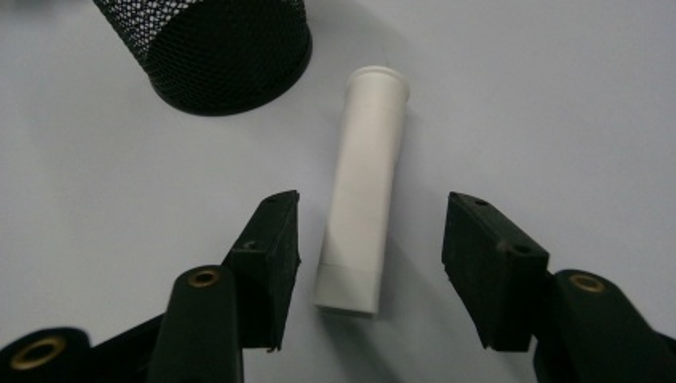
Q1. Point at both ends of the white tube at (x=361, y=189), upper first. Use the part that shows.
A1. (x=380, y=67) and (x=342, y=309)

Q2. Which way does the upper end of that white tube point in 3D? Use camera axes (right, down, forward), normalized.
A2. [0.17, -0.89, 0.41]

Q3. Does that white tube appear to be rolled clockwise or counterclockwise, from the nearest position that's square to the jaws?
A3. clockwise

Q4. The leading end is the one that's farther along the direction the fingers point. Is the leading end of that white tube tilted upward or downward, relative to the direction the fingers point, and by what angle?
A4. upward by 47°

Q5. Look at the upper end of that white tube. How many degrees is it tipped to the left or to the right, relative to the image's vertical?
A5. to the right by 9°

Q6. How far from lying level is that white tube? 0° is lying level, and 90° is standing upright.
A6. 2°

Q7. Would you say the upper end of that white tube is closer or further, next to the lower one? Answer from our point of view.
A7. further

